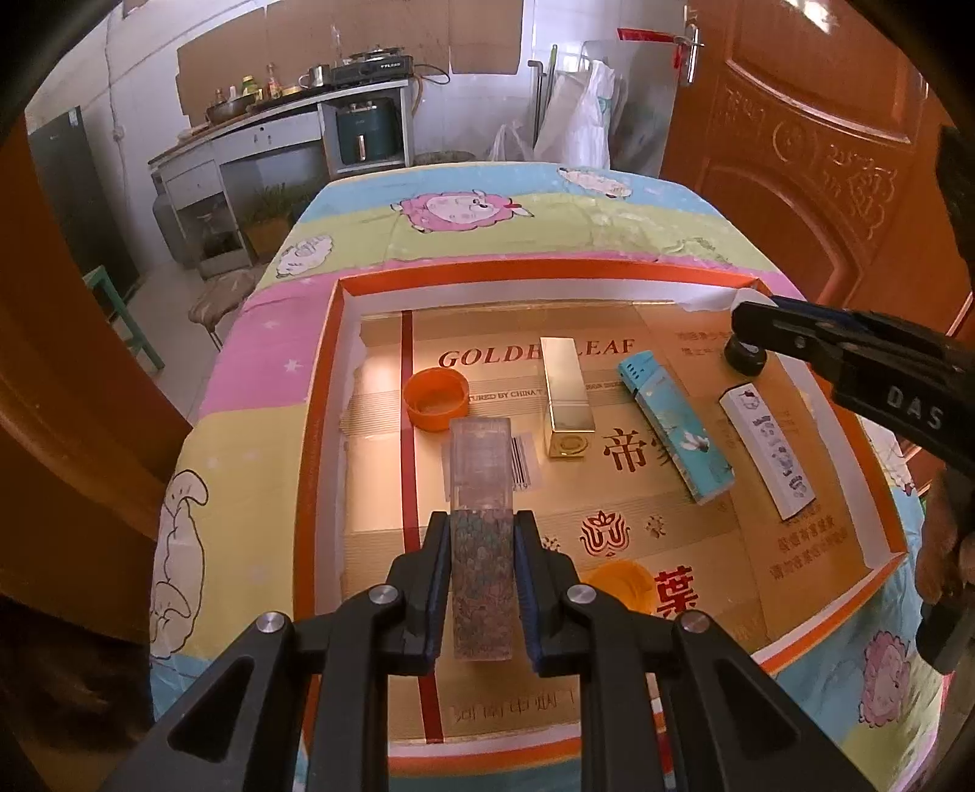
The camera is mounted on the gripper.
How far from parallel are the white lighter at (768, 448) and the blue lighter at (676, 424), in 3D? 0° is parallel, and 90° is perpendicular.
2°.
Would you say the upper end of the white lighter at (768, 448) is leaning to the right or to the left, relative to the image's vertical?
Left.
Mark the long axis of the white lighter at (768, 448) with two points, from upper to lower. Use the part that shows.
(731, 387) and (801, 512)
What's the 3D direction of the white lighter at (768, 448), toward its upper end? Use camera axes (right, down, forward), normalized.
x=-0.33, y=-0.78, z=0.53
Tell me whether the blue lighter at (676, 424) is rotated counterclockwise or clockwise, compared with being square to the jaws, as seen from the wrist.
CCW.
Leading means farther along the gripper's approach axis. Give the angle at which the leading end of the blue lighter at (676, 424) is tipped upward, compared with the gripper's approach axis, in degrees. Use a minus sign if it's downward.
43
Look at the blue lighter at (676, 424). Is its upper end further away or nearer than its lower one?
Further away.
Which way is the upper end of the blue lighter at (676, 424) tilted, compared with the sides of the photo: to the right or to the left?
Left.
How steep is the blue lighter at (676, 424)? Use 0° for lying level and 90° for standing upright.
3°.
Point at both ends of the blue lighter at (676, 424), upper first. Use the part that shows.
(629, 355) and (718, 495)
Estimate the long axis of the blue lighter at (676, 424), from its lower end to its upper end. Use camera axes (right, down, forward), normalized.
x=-0.35, y=-0.76, z=0.55
